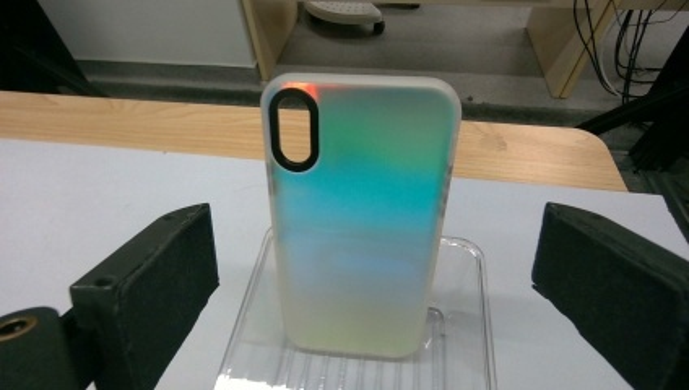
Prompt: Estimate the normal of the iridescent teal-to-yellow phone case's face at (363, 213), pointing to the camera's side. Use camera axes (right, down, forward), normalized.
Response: x=-0.13, y=0.49, z=-0.86

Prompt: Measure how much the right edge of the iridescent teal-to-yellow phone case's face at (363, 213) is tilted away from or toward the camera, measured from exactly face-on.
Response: 6 degrees toward the camera

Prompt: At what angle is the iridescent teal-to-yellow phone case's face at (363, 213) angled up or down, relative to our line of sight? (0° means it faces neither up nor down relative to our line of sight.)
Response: 32 degrees down

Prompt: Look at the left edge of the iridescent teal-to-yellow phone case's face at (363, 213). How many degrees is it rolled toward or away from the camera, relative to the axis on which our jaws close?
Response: 8 degrees away from the camera

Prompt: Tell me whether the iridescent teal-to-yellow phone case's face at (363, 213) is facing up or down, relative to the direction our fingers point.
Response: down

